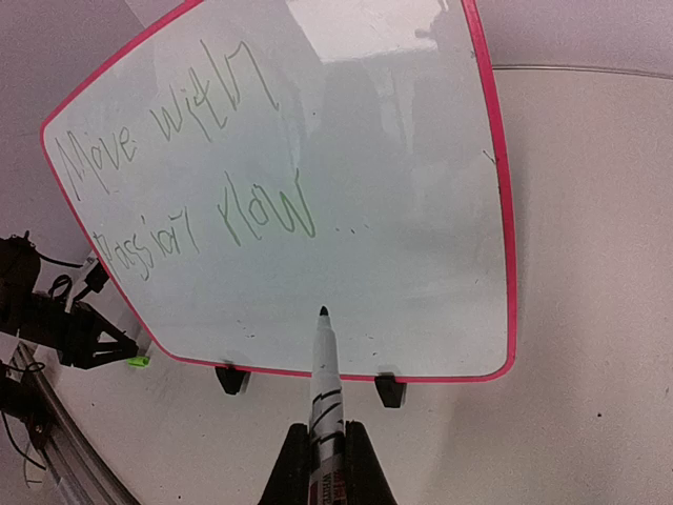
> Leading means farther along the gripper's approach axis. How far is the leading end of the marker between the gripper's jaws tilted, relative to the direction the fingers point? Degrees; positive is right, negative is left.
-1
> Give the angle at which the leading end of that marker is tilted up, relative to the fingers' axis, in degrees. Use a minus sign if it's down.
-1
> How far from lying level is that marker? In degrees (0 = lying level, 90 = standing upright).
24 degrees
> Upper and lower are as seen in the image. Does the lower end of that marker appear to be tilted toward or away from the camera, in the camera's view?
toward
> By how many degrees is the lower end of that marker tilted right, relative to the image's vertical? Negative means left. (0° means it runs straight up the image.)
1
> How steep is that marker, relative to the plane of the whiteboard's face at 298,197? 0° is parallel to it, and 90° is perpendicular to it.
67 degrees
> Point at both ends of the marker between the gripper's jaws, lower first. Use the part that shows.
329,504 and 324,306
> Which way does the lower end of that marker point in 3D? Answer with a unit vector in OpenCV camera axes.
[0.04, 0.42, -0.91]
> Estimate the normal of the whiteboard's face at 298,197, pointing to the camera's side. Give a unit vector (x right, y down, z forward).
[-0.30, 0.57, -0.77]
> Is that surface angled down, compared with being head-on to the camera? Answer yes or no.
yes
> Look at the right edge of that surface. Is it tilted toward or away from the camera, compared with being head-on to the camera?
toward
